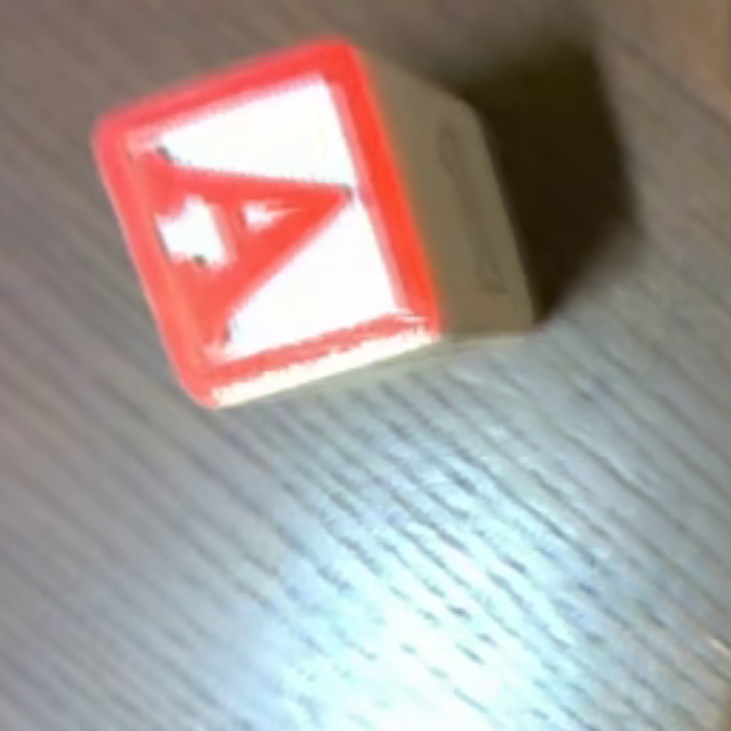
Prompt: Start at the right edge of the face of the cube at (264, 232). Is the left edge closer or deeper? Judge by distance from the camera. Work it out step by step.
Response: Normal (right, down, forward): x=-0.46, y=0.08, z=-0.89
Result: deeper

